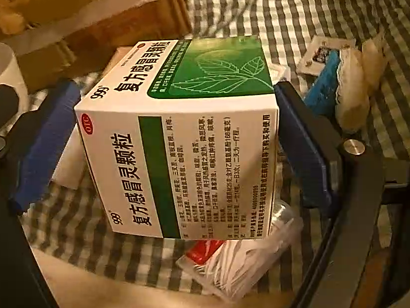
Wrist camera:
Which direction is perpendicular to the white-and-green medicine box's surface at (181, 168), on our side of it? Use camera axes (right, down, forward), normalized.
(-0.08, 0.53, -0.84)
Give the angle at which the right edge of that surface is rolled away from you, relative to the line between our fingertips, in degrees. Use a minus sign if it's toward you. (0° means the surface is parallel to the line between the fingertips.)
-10
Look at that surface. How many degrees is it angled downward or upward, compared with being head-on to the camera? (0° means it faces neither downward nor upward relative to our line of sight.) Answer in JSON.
{"direction": "down", "degrees": 35}
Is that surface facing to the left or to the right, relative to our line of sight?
Left.
